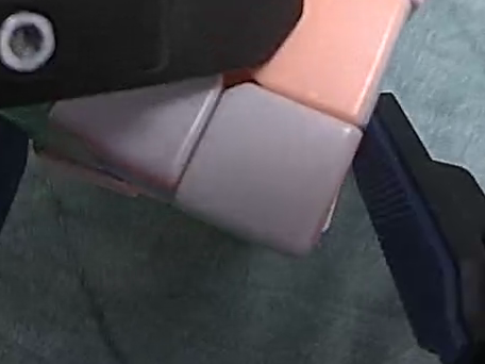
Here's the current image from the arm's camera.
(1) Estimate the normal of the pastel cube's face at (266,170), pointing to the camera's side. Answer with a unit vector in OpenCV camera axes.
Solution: (0.02, 0.13, -0.99)
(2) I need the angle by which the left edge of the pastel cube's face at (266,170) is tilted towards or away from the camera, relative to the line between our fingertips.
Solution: Away by 3 degrees.
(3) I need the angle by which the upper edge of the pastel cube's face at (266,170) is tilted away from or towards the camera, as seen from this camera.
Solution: Towards by 6 degrees.
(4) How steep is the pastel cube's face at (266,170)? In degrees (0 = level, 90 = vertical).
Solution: 21 degrees.
